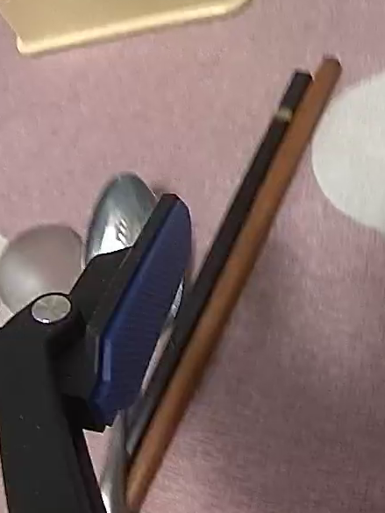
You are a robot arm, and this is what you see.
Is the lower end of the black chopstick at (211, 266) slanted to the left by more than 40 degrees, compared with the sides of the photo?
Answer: no
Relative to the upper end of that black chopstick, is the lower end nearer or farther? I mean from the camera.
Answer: nearer
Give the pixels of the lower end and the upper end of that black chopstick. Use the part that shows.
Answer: (122, 458) and (304, 71)
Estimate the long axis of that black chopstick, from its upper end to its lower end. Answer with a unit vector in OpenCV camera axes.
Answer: (-0.43, 0.88, -0.21)
